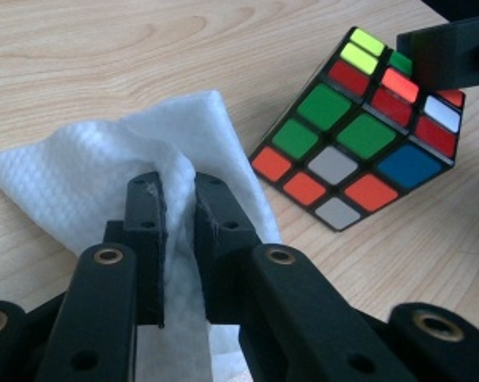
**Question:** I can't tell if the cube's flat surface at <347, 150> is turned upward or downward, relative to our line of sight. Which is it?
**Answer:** downward

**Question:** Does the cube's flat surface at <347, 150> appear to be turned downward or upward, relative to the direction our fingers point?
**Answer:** downward

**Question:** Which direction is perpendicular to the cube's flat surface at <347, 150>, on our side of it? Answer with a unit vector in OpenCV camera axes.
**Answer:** [-0.41, 0.59, -0.69]

